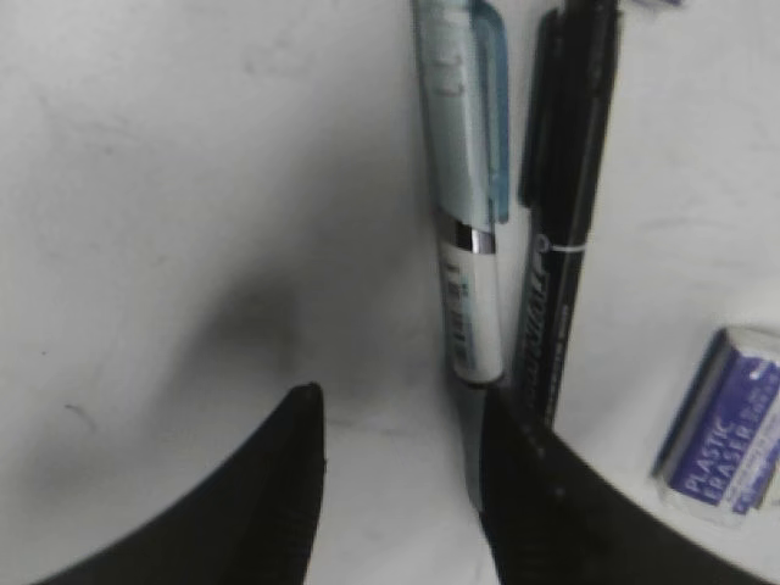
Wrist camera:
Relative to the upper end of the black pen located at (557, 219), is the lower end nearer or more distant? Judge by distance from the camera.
More distant.
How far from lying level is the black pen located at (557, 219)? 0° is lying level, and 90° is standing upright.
2°.
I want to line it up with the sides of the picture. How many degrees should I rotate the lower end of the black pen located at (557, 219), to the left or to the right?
Turn it right by 7°.
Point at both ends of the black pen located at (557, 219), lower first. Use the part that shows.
(532, 421) and (586, 0)
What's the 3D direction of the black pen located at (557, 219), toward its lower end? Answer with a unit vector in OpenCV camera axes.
(-0.01, 0.91, 0.42)
